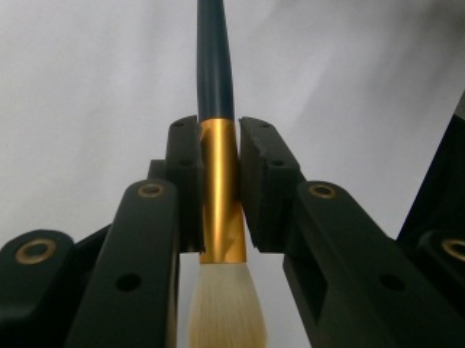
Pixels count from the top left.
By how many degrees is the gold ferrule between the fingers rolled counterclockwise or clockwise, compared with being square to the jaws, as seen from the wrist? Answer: 3 degrees counterclockwise.
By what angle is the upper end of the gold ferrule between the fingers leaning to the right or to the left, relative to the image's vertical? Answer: 3 degrees to the left.
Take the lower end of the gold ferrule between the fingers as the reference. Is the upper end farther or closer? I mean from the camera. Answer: Farther.
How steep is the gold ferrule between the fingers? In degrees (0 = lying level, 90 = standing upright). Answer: 6 degrees.
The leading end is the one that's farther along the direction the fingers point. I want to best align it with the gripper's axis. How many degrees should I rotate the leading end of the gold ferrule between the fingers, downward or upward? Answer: Turn it 56 degrees downward.
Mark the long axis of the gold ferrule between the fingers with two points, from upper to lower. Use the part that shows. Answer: (217, 118) and (226, 262)
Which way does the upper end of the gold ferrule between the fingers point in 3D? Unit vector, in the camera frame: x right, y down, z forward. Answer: [-0.07, -0.96, 0.28]
